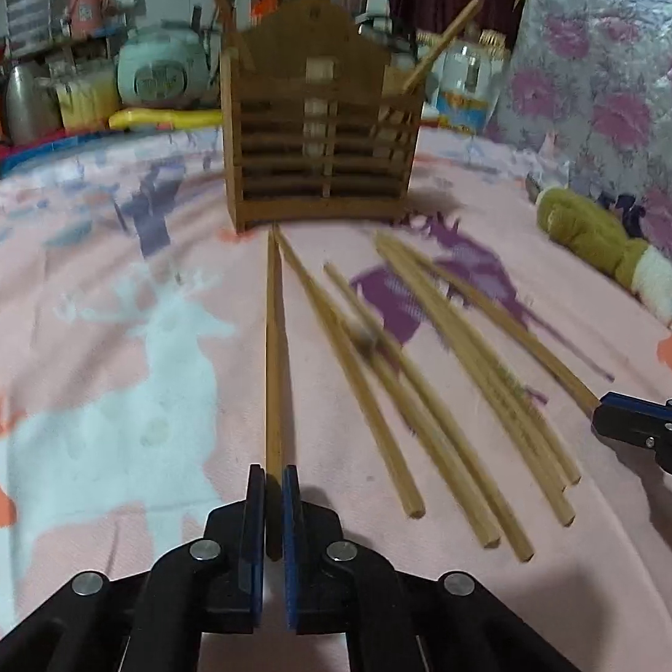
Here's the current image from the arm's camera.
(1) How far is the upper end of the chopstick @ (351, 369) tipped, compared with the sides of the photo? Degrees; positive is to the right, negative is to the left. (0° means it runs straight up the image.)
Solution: -26
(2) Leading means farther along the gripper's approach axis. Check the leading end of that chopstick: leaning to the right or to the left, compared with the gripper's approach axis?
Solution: to the left
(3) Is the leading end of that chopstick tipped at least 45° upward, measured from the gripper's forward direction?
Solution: no
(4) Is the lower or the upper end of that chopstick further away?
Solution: the upper end
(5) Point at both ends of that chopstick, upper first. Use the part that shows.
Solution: (276, 225) and (418, 518)
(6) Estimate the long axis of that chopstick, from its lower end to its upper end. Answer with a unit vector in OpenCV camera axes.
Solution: x=-0.34, y=-0.68, z=0.65
